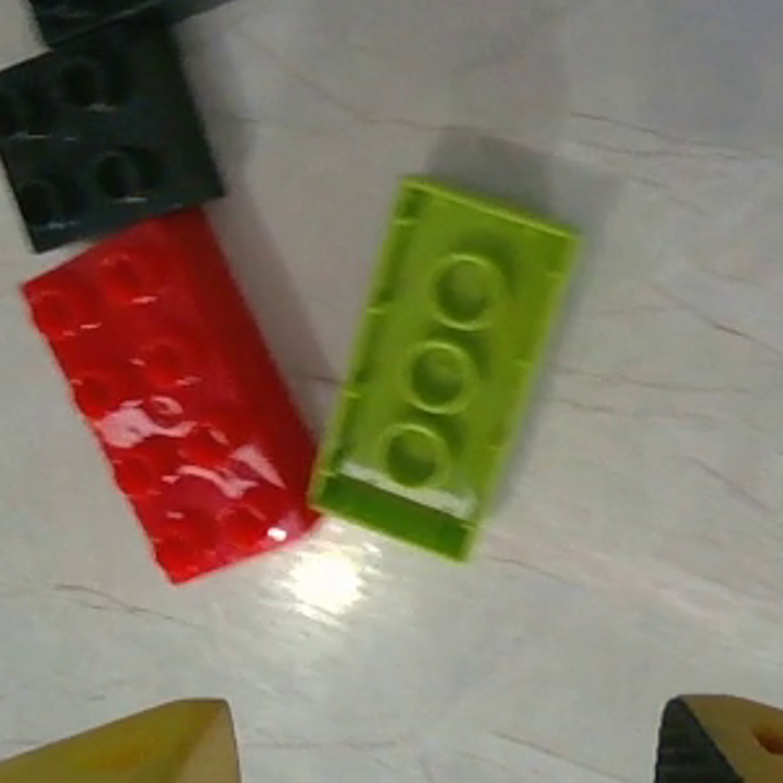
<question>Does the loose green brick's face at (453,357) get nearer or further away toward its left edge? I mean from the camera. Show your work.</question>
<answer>Normal (right, down, forward): [-0.30, 0.23, -0.92]
Result: Further away.</answer>
